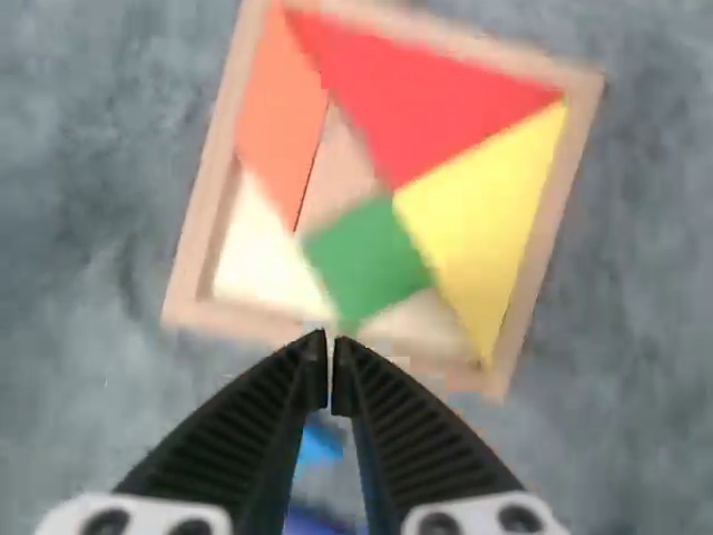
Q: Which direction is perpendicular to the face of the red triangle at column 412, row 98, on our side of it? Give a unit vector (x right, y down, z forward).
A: x=0.04, y=0.05, z=-1.00
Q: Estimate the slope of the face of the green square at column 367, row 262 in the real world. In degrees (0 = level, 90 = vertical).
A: 3°
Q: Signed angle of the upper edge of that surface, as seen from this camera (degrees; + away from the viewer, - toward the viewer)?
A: -1
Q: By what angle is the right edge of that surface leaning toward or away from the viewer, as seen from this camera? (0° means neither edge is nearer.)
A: Away from the viewer by 3°
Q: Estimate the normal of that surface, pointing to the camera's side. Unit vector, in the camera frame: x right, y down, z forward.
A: x=0.03, y=0.04, z=-1.00
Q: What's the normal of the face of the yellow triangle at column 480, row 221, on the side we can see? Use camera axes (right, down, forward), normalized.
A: x=0.04, y=0.09, z=-1.00
